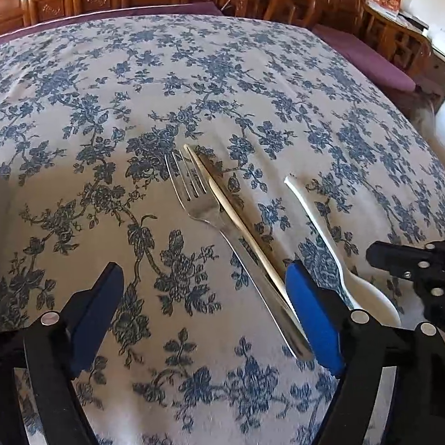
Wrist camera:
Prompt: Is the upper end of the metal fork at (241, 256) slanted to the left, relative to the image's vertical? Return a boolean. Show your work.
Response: Ends: upper (168, 153); lower (315, 357)
Result: True

